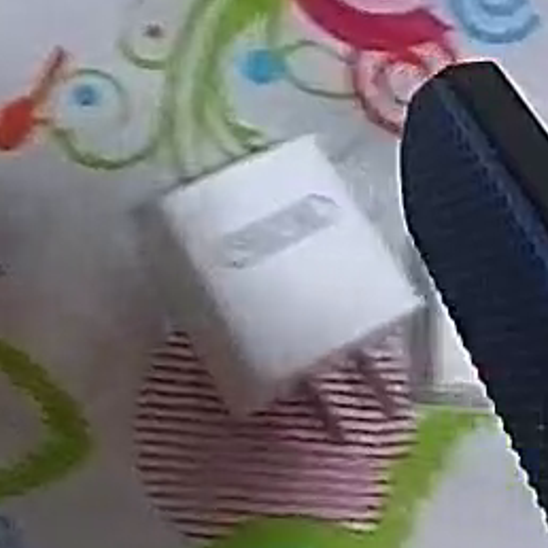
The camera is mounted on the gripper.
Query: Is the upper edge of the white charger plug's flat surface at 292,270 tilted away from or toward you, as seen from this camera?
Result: away
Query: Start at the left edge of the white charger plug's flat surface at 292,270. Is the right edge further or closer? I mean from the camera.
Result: further
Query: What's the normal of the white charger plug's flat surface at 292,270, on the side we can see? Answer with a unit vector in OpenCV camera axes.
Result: [0.22, -0.39, -0.89]
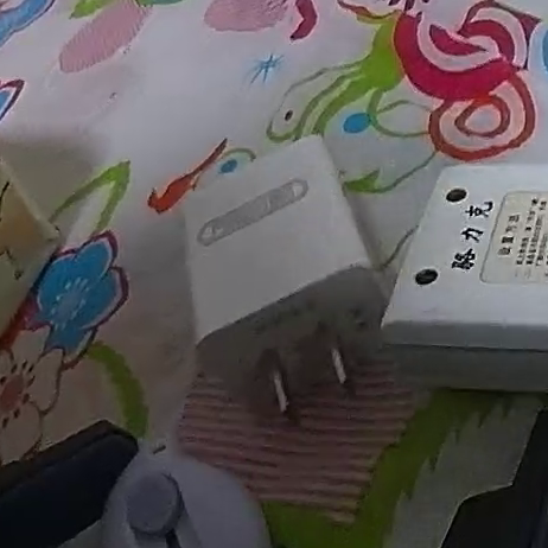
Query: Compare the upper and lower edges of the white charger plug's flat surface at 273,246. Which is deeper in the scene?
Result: upper
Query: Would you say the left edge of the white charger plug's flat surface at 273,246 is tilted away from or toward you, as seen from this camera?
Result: away
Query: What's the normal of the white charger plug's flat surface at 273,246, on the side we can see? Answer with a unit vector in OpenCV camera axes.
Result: [-0.41, -0.62, -0.67]
